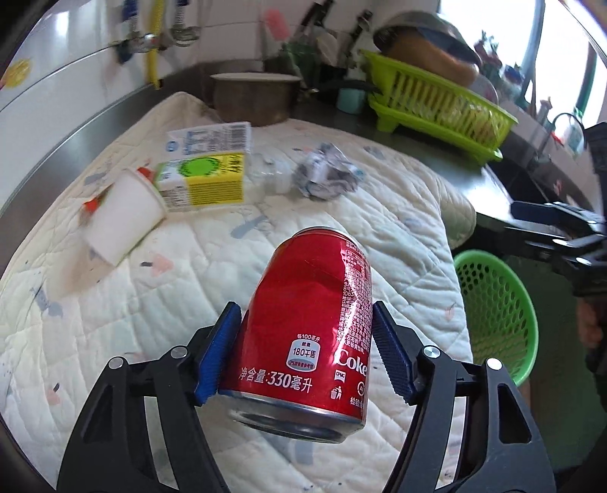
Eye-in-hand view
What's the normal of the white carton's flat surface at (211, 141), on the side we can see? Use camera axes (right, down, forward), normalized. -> [0.12, 0.10, -0.99]
